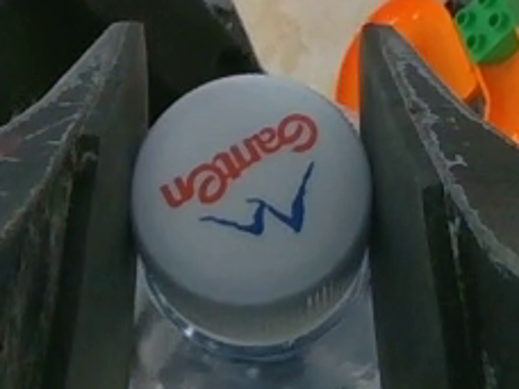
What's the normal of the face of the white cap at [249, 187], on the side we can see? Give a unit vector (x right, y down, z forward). (0.05, -0.28, -0.96)
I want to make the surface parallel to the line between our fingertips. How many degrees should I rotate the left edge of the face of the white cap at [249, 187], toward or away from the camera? turn it away from the camera by 4 degrees
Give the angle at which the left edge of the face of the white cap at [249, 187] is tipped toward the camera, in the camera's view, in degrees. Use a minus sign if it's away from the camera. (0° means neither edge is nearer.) 3
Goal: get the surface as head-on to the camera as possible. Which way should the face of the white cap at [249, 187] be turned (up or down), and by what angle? turn it down by 17 degrees
